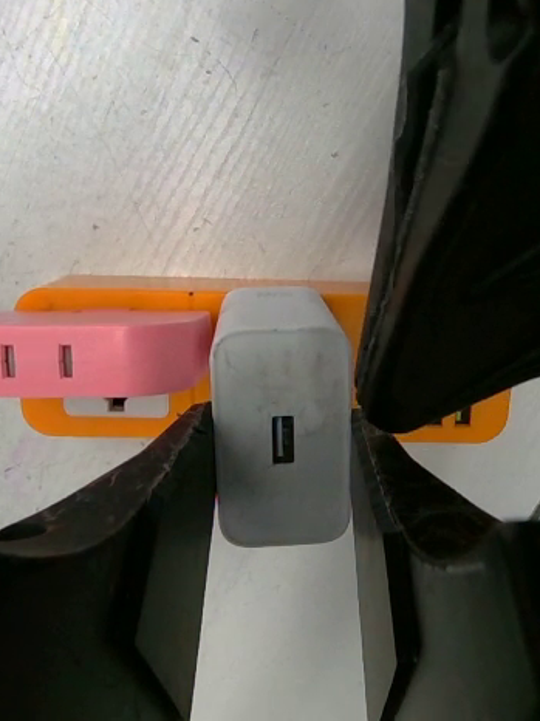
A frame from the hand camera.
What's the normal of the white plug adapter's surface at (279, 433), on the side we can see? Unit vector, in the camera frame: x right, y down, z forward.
[0.03, 0.28, -0.96]
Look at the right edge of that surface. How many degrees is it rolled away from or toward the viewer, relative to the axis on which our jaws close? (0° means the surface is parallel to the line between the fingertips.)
6 deg away
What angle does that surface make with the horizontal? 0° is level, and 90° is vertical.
4 deg
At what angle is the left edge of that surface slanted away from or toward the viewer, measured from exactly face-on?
3 deg toward
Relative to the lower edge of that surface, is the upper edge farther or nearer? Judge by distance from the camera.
nearer
